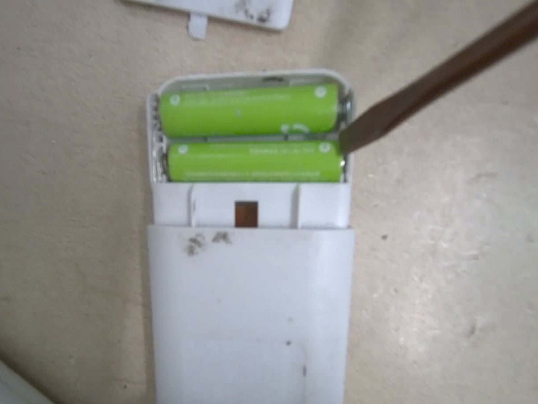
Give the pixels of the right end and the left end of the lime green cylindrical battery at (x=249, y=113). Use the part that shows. (x=339, y=109) and (x=160, y=116)
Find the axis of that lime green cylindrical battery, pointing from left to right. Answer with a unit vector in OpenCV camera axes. [1.00, 0.00, -0.05]
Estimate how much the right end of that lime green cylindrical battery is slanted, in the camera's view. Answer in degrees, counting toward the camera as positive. 7
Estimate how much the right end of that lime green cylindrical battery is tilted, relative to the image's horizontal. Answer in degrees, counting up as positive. 2
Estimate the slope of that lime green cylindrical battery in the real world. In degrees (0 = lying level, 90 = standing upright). 3°
